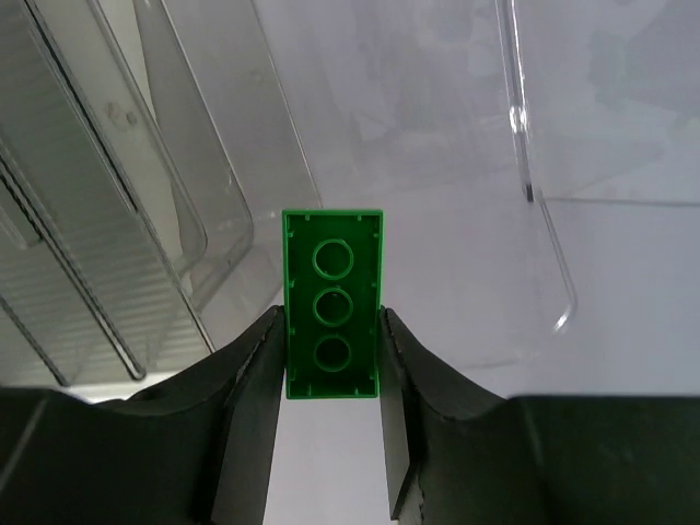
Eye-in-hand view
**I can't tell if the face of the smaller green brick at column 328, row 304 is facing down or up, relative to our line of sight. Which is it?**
down

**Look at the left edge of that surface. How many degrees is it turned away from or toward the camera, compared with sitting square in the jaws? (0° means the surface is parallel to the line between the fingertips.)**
6 degrees toward

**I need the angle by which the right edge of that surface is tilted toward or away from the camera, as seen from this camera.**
4 degrees away

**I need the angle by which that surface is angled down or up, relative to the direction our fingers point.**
42 degrees up

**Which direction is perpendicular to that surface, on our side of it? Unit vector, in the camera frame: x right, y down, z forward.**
x=0.11, y=0.14, z=-0.98

